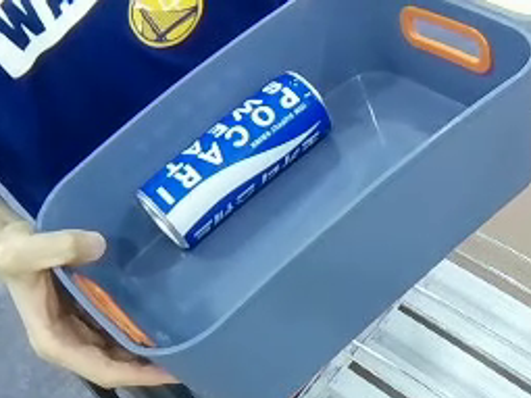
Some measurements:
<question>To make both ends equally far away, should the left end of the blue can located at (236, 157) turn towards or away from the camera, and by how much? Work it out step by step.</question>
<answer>Ends: left (160, 227); right (315, 90)
Axis, right to left (right, down, forward): [-0.72, 0.67, -0.18]
Result: turn it away from the camera by 11 deg</answer>
